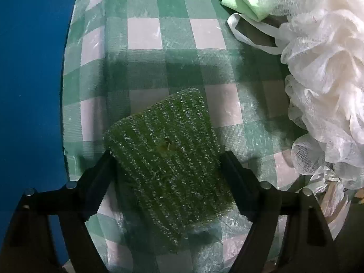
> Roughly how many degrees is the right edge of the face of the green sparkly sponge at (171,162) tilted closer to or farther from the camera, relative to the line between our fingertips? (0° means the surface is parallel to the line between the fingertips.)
Farther by 5 degrees.
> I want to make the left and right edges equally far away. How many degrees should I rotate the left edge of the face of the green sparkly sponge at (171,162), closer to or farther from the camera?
Turn it farther from the camera by 7 degrees.
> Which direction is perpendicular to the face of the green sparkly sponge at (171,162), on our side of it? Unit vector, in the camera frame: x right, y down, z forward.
[0.18, 0.03, -0.98]
